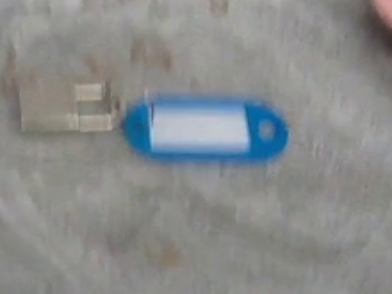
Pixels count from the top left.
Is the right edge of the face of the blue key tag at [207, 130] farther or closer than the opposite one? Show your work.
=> Normal (right, down, forward): [0.17, -0.54, -0.82]
Result: Farther
